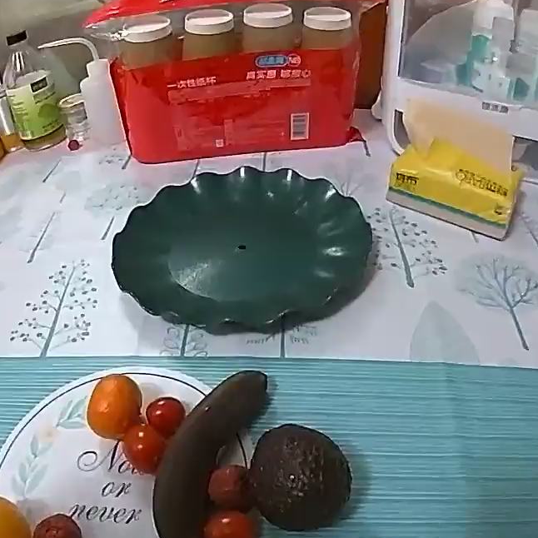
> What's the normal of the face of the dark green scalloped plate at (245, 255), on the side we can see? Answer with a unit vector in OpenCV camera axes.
[-0.06, -0.74, -0.67]
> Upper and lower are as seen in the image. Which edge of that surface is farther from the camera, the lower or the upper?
the upper edge
